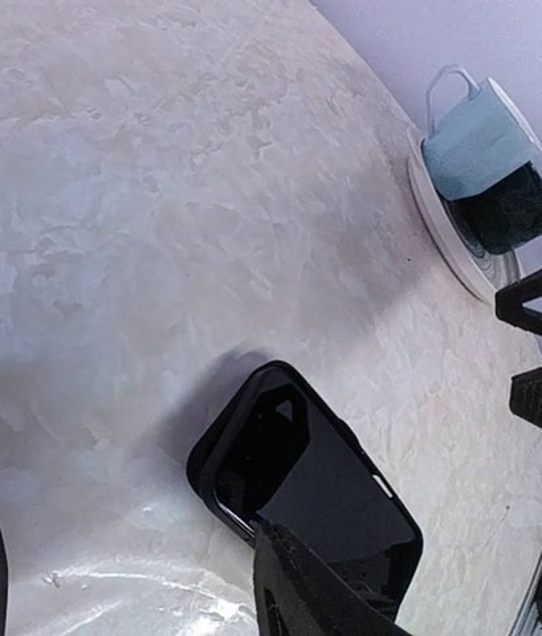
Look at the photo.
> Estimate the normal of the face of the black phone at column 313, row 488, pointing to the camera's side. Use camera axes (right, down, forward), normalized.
x=0.61, y=-0.36, z=-0.71
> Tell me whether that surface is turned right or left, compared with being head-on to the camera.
right
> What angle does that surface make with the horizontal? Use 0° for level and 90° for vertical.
1 degree
